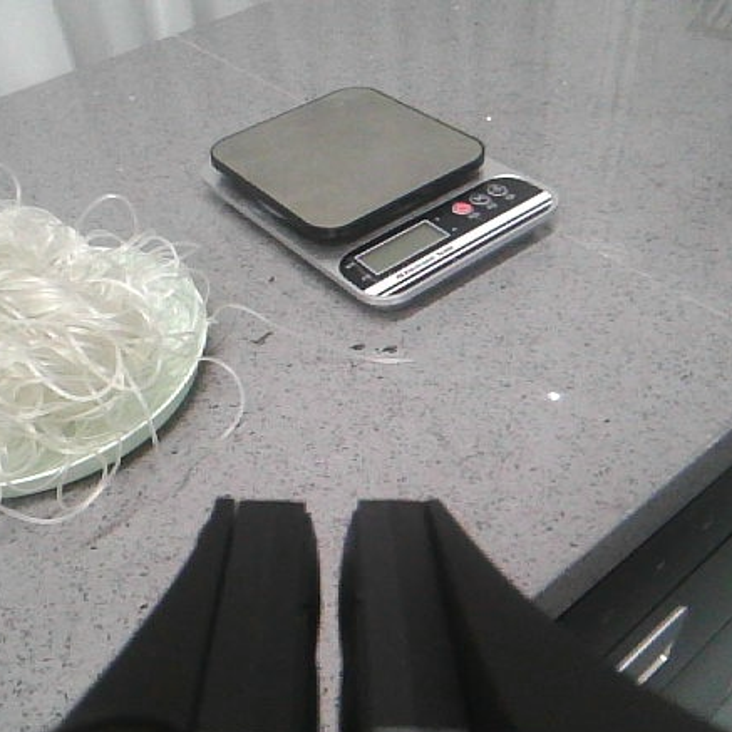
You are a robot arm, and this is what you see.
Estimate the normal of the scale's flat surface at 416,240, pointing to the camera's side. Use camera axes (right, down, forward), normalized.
(0.01, -0.66, -0.75)

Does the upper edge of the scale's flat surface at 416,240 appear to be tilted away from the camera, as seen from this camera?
Yes

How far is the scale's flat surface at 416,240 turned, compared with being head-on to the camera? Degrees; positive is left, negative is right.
-4

